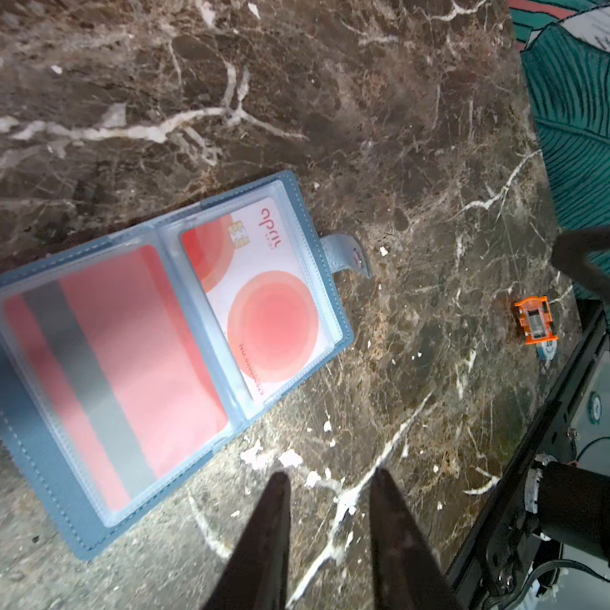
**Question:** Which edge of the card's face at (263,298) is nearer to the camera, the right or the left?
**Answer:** Left.

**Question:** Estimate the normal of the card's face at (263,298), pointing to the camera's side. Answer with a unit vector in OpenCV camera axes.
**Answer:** [0.59, -0.01, -0.81]

